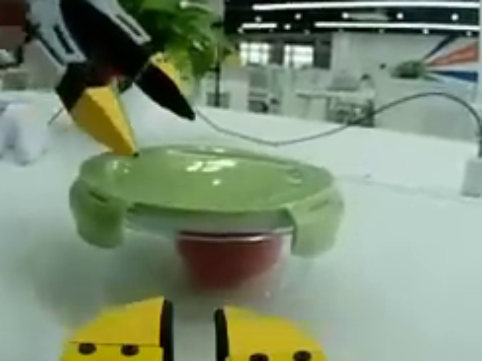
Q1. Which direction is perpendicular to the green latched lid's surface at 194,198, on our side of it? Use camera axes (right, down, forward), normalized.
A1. (0.06, -0.96, -0.29)

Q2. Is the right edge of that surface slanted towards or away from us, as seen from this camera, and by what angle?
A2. 6 degrees away from us.

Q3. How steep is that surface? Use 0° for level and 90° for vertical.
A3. 2 degrees.

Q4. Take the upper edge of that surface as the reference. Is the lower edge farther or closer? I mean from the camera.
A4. Closer.

